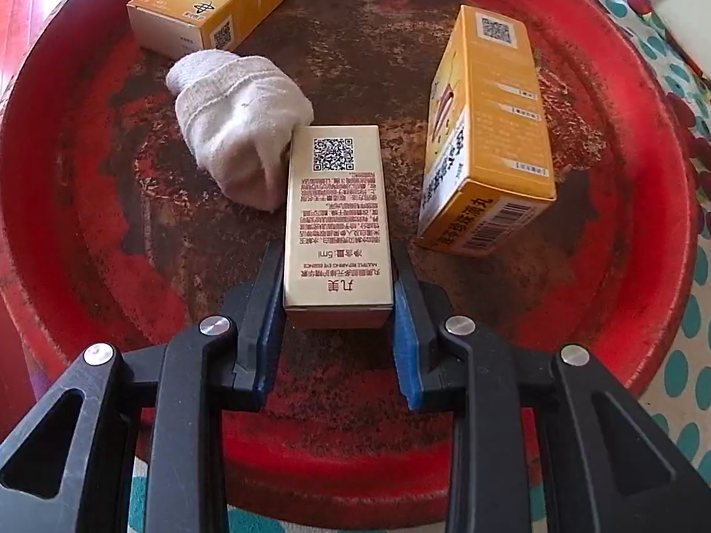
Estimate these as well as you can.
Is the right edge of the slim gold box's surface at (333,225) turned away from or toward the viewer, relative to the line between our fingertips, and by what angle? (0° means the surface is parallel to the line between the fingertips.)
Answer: 1 deg toward.
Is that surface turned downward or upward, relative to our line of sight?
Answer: Up.
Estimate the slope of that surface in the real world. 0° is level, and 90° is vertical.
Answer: 6 deg.
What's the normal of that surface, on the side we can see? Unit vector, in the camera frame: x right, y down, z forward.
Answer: x=0.03, y=-0.34, z=-0.94
